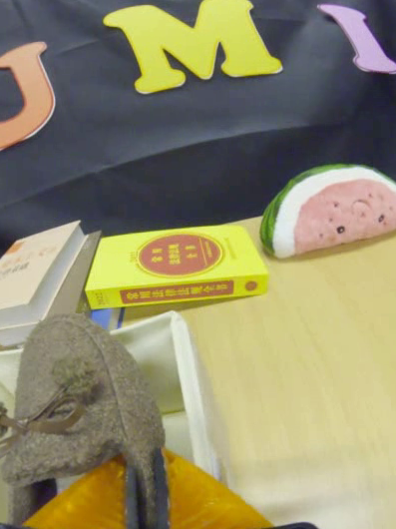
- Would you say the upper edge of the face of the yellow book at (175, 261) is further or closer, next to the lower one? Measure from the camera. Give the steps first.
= Normal (right, down, forward): (-0.01, -0.80, -0.60)
Result: further
